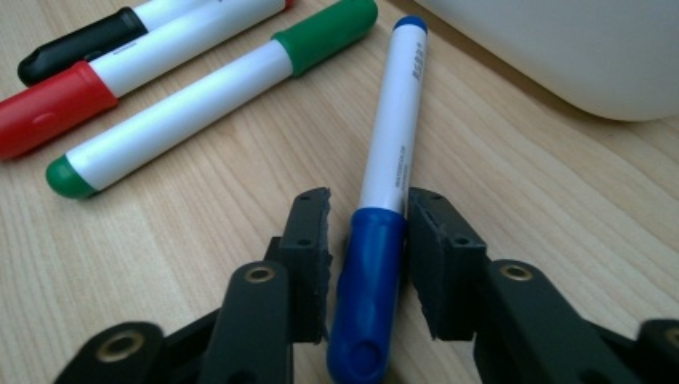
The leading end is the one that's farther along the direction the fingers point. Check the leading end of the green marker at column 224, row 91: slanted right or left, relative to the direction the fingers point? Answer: right
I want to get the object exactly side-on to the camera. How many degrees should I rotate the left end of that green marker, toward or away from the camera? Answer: turn it away from the camera by 12°
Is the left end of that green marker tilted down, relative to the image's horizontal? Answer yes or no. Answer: yes
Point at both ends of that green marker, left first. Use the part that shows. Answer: column 53, row 188 and column 375, row 5
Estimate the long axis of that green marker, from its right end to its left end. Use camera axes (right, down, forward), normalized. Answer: (-0.77, 0.57, -0.28)
